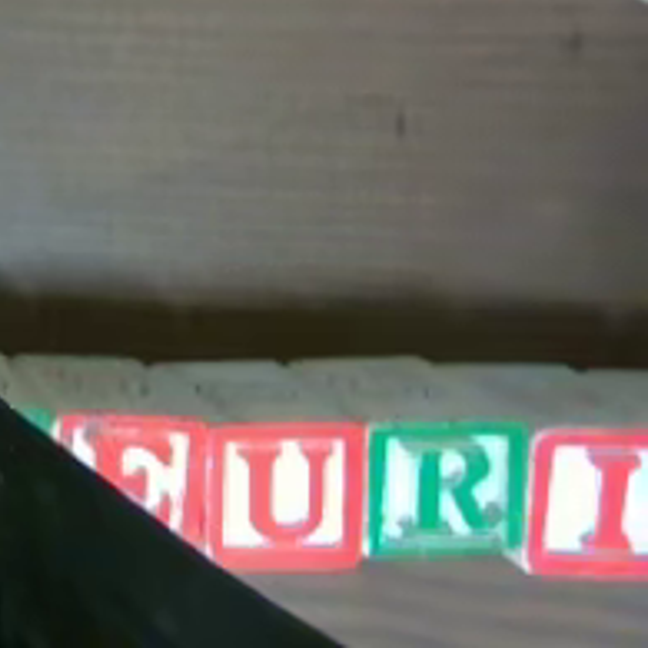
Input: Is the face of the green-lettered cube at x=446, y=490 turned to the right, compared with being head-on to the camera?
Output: Yes
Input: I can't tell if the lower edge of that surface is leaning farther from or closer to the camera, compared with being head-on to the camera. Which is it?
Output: Farther
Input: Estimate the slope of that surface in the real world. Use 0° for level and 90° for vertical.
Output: 3 degrees
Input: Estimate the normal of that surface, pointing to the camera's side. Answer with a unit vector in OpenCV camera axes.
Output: [0.51, 0.28, -0.81]
